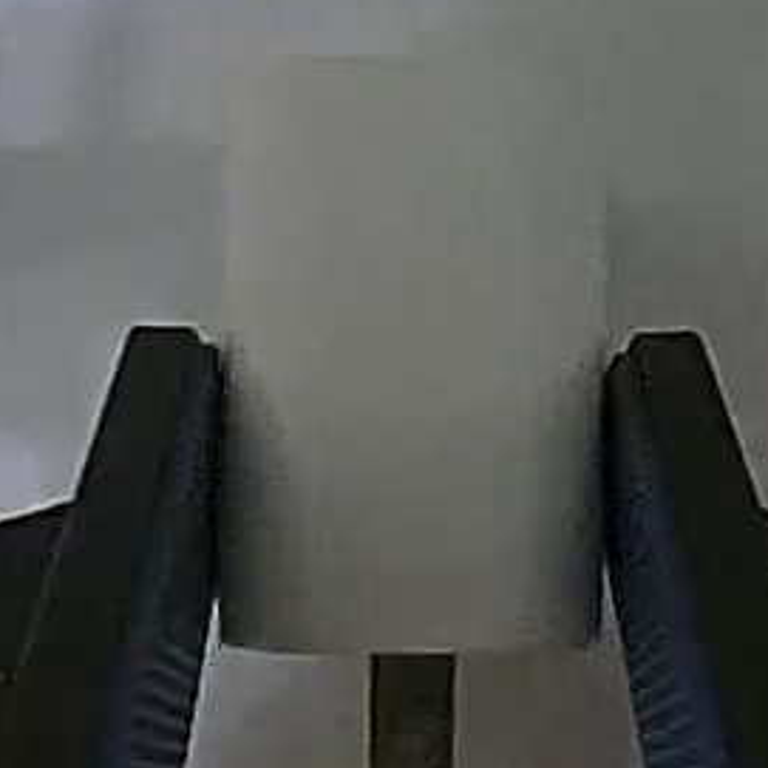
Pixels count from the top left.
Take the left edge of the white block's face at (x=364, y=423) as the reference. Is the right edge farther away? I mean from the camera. no
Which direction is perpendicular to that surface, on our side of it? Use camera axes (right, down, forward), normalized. x=-0.21, y=0.00, z=-0.98
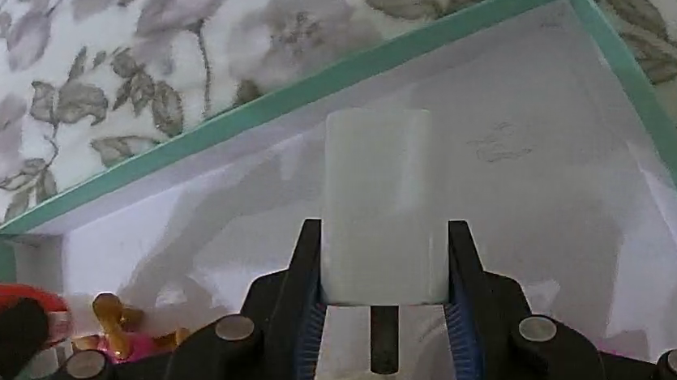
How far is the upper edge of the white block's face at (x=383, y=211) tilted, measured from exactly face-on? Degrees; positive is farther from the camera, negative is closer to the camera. 8
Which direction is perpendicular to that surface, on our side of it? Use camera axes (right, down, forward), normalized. x=-0.11, y=-0.17, z=-0.98
